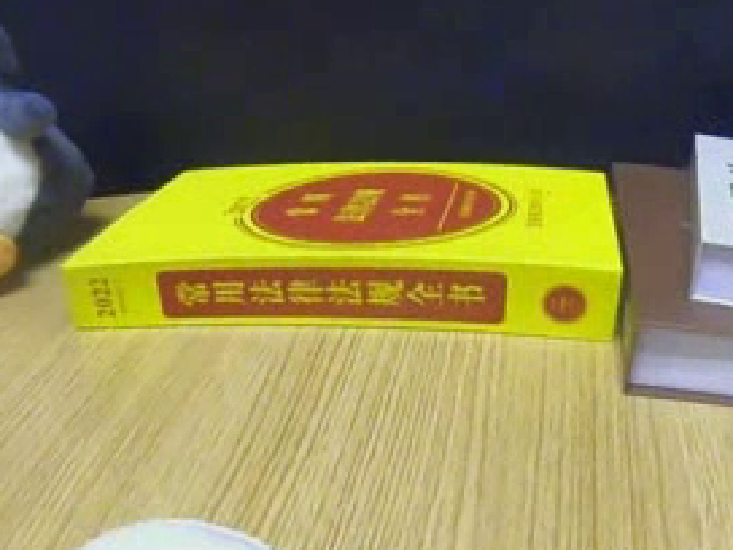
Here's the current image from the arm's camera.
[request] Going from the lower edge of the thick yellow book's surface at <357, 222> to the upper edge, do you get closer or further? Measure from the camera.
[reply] Further
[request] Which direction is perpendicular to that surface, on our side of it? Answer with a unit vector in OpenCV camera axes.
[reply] x=-0.05, y=-0.91, z=-0.41
